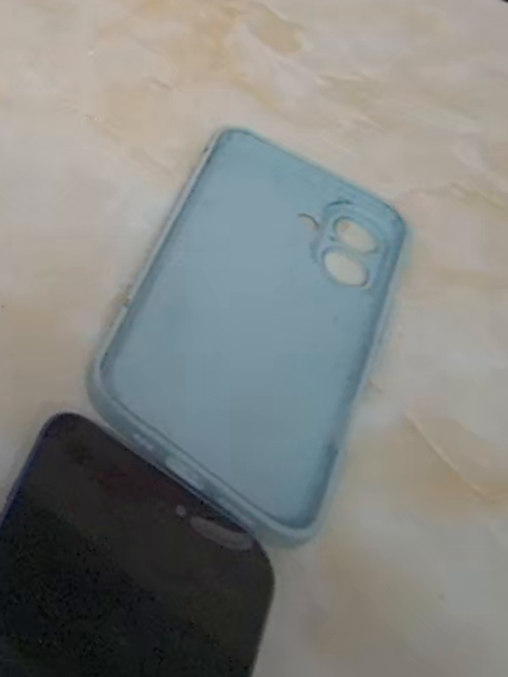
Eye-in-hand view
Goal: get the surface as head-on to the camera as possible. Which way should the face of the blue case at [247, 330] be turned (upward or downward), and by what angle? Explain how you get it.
Normal (right, down, forward): x=0.37, y=-0.53, z=-0.77
Result: Turn it down by 35 degrees.
